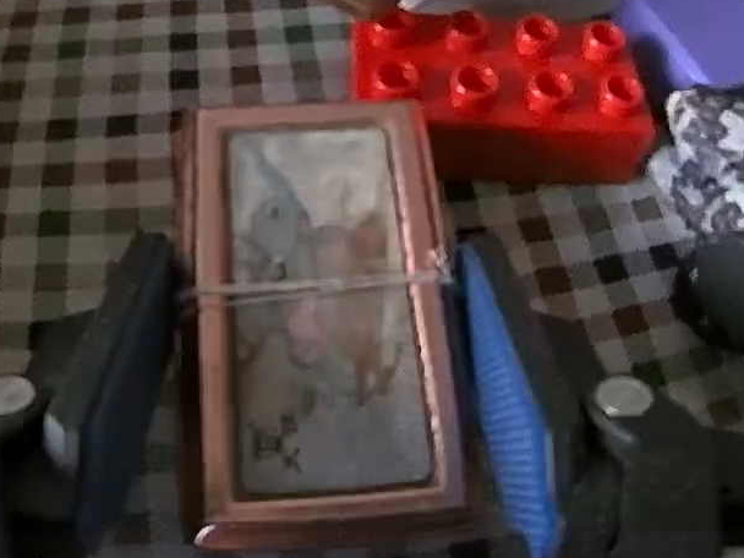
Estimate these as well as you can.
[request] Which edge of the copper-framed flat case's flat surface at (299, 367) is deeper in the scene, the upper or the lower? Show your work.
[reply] Normal (right, down, forward): (0.16, -0.30, -0.94)
Result: The upper edge
